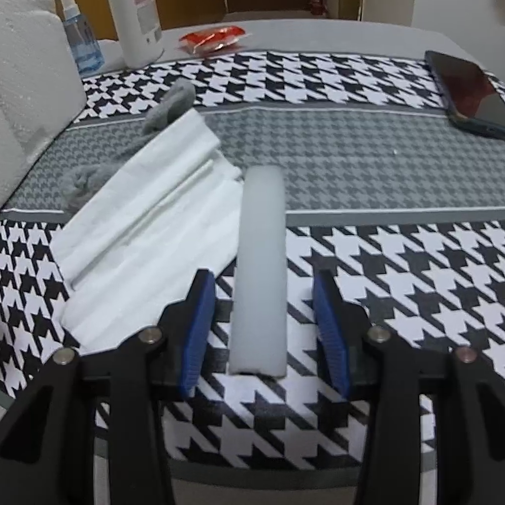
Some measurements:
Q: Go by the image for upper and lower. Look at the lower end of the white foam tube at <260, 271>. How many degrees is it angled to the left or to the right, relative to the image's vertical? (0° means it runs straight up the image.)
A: 3° to the left
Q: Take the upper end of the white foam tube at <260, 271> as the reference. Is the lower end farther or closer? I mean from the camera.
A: closer
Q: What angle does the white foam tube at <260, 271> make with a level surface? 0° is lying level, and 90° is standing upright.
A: 2°
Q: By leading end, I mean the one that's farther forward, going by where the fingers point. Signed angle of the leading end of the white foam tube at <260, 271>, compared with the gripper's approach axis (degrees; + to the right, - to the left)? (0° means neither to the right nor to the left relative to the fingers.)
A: 3
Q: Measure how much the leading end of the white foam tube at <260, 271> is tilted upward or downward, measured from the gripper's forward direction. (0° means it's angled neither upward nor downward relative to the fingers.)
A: 36° upward
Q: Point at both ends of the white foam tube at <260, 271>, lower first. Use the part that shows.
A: <255, 376> and <266, 165>
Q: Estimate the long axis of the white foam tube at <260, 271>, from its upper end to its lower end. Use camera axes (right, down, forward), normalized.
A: (-0.06, 0.87, -0.49)
